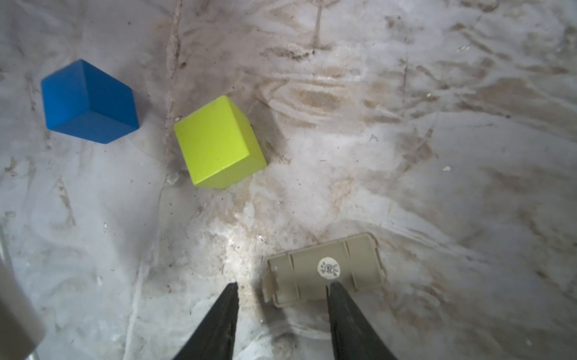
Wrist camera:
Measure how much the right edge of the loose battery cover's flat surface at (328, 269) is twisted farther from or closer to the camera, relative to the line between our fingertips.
12 degrees closer.
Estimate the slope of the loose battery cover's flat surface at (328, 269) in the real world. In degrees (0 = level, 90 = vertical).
1 degree.
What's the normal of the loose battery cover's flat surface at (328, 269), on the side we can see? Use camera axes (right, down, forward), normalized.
[-0.17, -0.09, -0.98]
